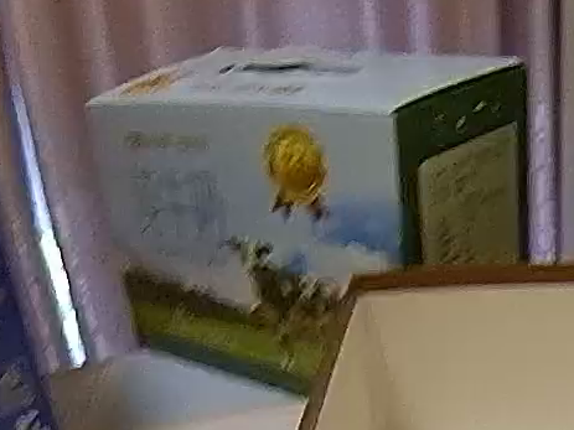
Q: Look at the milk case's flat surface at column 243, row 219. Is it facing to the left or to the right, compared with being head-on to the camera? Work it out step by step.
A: Normal (right, down, forward): [-0.68, 0.34, -0.65]
Result: Left
